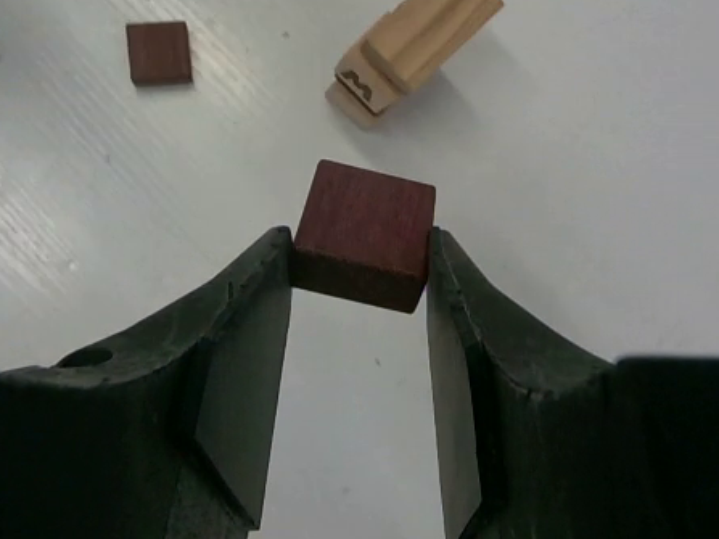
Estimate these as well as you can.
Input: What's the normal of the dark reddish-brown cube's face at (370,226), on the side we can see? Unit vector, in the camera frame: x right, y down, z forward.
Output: (0.13, -0.51, -0.85)
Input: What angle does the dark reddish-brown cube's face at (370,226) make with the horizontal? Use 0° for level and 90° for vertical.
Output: 35 degrees
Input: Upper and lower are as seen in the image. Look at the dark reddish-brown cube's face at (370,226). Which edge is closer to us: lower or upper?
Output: the lower edge
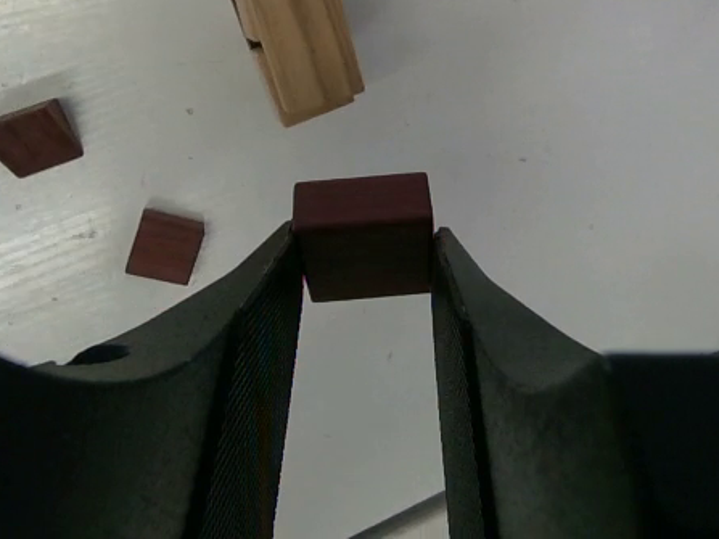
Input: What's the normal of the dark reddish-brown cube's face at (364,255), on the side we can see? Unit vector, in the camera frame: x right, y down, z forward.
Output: (0.03, 0.81, -0.58)
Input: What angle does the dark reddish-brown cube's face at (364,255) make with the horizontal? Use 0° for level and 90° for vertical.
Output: 33 degrees
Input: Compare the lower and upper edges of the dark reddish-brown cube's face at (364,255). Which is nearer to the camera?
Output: the upper edge
